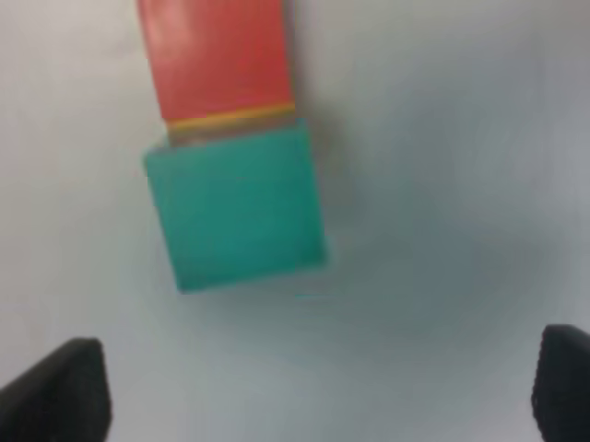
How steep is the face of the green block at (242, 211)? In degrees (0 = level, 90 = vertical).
3 degrees
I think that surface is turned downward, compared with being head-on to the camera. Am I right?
yep
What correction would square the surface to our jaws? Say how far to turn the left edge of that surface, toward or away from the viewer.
turn it 3 degrees away from the viewer
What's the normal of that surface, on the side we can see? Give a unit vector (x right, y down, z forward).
[0.09, 0.25, -0.96]
